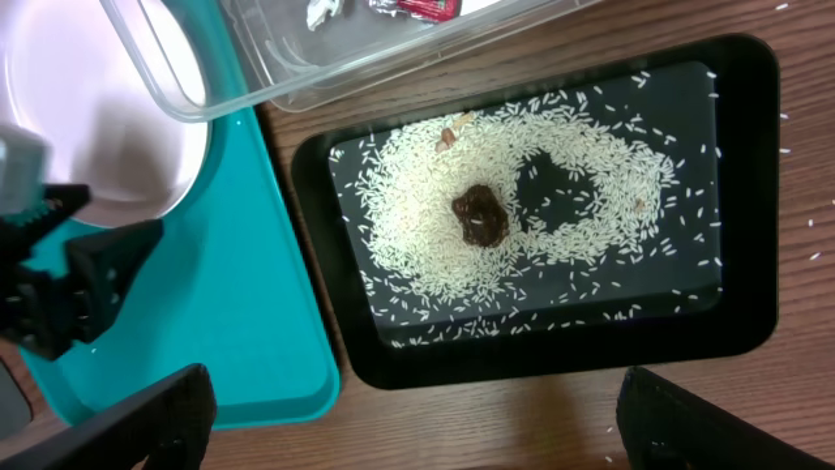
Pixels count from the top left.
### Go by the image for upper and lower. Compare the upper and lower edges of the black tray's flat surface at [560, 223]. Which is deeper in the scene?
Lower.

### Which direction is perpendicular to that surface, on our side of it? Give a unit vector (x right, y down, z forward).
[-0.15, 0.32, -0.93]

